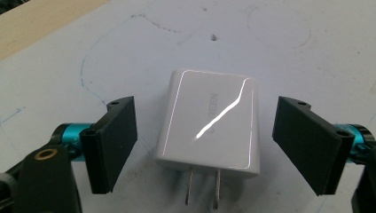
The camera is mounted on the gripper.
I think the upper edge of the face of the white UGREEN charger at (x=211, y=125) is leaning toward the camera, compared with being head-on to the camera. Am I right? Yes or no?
no

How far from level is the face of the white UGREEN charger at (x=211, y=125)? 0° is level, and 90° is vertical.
1 degree

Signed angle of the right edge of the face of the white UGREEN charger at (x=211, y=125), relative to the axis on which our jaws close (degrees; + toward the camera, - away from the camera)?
1

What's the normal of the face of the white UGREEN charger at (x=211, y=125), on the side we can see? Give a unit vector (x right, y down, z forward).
x=-0.03, y=-0.44, z=-0.90

